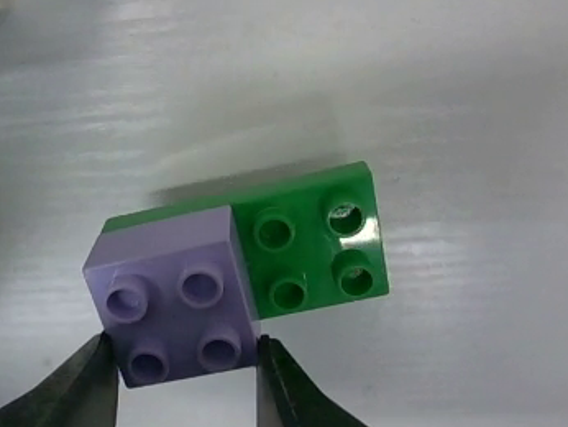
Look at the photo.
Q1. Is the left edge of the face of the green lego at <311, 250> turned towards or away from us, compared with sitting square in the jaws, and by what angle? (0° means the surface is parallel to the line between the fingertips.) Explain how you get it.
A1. Normal (right, down, forward): (0.08, 0.23, -0.97)
Line between the fingertips: (0.99, 0.01, 0.10)
Result: 1 degree away

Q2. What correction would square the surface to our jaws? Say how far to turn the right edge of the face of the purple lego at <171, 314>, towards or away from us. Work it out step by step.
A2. Normal (right, down, forward): (0.06, 0.31, -0.95)
Line between the fingertips: (0.99, 0.01, 0.10)
Result: turn it 2 degrees away from us

